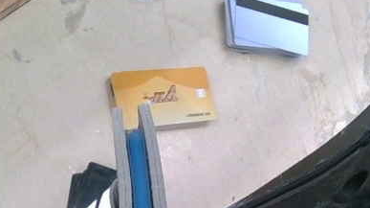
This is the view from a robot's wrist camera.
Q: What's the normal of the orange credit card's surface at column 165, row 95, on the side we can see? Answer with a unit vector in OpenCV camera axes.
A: [0.31, -0.39, -0.87]
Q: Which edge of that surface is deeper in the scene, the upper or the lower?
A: upper
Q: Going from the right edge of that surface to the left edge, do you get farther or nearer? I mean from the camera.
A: nearer
